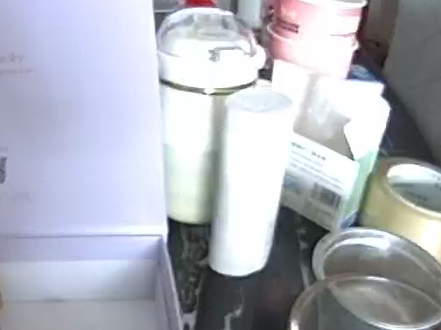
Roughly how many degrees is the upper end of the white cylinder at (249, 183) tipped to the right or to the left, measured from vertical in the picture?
9° right.
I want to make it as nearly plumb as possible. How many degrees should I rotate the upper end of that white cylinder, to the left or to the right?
0°.
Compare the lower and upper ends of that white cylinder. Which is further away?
Lower.
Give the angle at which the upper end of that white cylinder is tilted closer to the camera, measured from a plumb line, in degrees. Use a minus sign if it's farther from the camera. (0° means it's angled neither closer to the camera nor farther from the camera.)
-1
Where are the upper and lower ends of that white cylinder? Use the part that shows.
(262, 89) and (233, 276)
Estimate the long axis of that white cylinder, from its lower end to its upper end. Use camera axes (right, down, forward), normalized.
[0.10, -0.87, -0.48]
